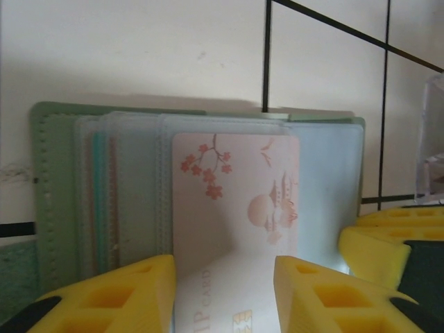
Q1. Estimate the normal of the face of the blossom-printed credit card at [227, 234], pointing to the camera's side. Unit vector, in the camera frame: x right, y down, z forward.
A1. x=0.47, y=0.07, z=-0.88

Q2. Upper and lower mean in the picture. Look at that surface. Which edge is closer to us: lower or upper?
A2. Upper

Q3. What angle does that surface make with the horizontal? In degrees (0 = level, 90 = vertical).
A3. 4 degrees

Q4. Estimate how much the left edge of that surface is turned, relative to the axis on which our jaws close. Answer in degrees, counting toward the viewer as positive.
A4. 28

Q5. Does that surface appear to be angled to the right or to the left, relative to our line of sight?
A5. Right

